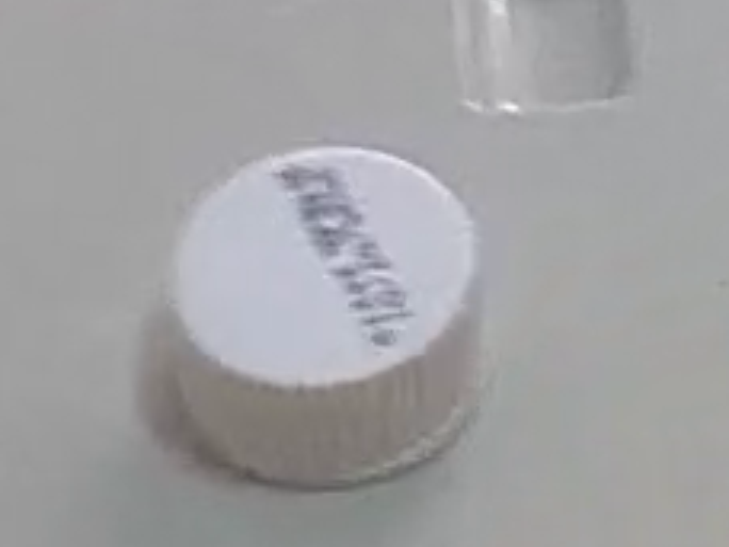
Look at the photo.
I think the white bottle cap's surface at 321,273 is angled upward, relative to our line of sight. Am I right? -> yes
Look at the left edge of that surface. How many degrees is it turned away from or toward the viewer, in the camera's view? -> away by 6°
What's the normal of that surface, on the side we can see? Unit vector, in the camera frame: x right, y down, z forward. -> (-0.07, -0.62, -0.79)
